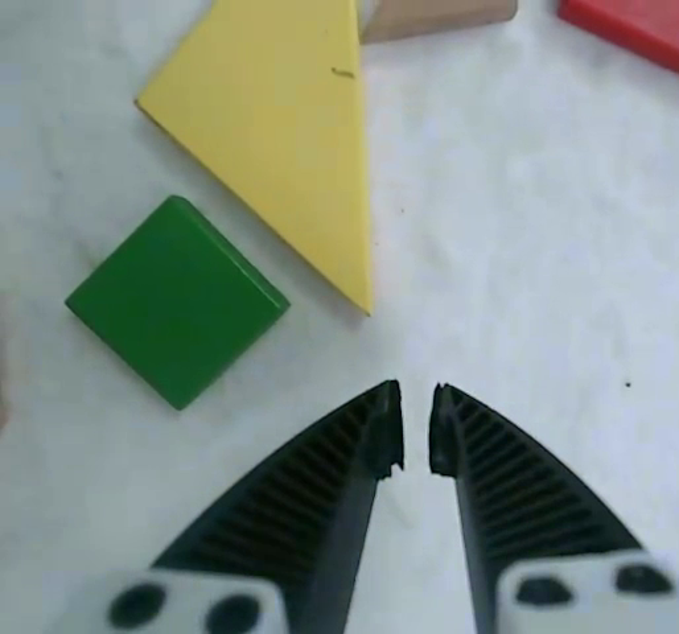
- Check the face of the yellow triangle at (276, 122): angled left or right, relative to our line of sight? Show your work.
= Normal (right, down, forward): (-0.11, 0.16, -0.98)
Result: Left
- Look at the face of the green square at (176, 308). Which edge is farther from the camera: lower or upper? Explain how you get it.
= Normal (right, down, forward): (-0.14, 0.18, -0.97)
Result: Lower
